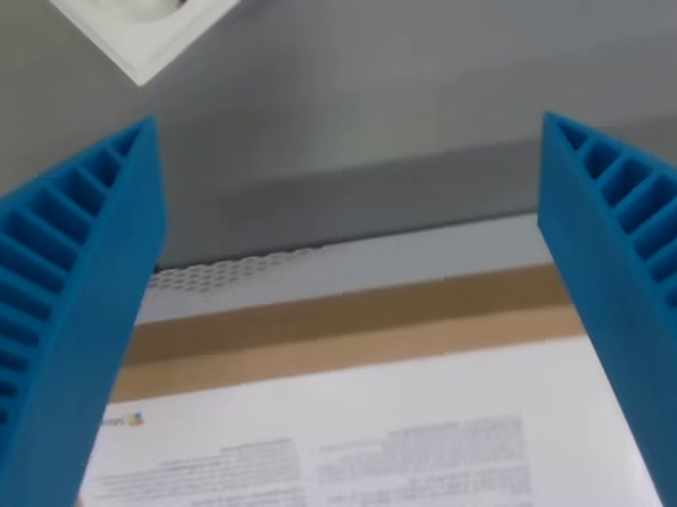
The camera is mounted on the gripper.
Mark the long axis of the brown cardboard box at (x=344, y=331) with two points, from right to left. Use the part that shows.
(x=575, y=297) and (x=110, y=366)

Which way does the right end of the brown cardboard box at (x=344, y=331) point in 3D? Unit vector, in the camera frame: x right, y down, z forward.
(0.99, -0.15, -0.08)

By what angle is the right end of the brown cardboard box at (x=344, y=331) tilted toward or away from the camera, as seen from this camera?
5 degrees toward the camera

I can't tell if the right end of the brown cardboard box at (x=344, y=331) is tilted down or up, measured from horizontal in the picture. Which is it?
up

